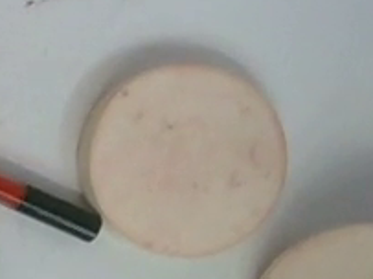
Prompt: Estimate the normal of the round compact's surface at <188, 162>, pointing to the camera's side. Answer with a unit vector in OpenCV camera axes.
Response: [0.52, -0.01, -0.86]

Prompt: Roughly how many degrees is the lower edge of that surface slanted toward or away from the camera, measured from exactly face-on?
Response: 1 deg away from the camera.

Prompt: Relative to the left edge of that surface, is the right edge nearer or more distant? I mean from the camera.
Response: More distant.

